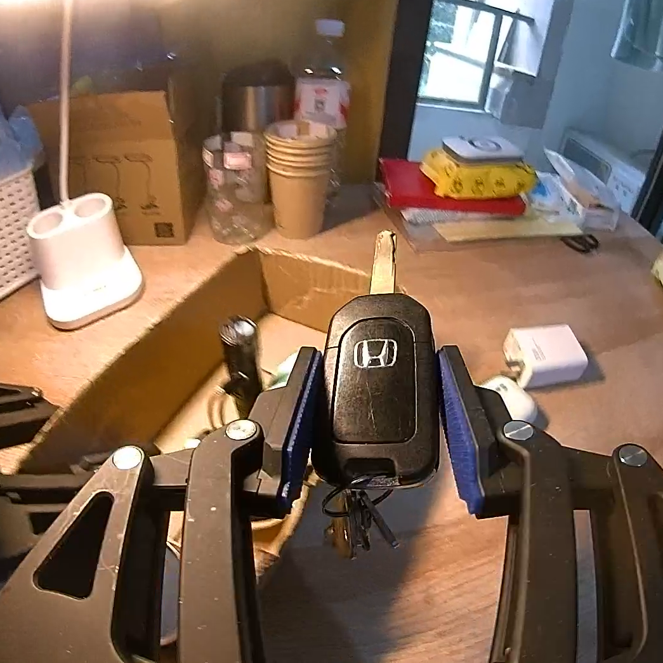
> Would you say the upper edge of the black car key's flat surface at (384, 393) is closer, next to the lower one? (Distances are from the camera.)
No.
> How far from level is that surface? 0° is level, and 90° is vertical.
15°.
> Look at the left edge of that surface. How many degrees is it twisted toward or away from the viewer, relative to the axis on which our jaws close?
4° away from the viewer.
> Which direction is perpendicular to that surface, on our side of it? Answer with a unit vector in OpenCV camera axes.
(-0.15, -0.51, -0.85)
